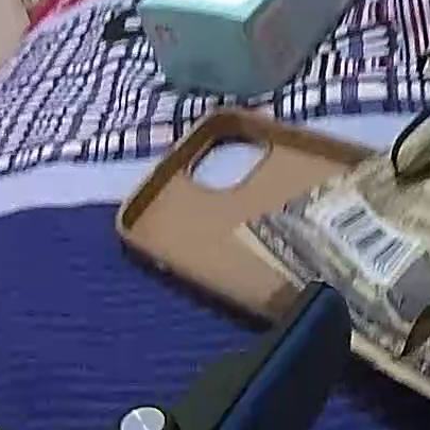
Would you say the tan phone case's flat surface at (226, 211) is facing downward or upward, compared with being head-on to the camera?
Upward
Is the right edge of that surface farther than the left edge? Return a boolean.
False
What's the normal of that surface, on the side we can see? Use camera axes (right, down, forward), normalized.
[-0.36, -0.69, -0.63]
